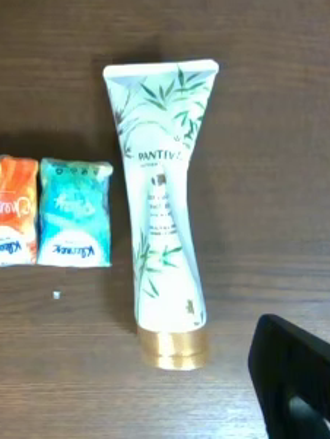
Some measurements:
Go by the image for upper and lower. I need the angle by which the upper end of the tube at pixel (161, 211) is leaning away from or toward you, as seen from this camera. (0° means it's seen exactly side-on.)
5° toward
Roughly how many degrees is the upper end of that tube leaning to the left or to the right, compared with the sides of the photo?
5° left
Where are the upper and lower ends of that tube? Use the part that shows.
(148, 60) and (173, 369)
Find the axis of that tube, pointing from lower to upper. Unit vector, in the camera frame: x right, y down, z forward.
(-0.07, -0.99, -0.09)
